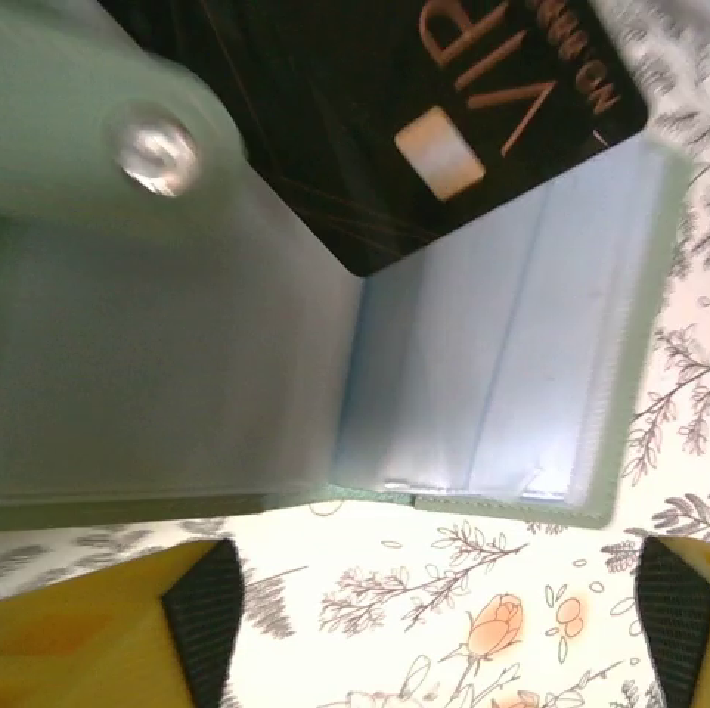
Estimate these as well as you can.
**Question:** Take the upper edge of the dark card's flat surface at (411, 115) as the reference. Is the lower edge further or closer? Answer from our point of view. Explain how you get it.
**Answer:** Normal (right, down, forward): x=-0.35, y=0.68, z=-0.64
Result: further

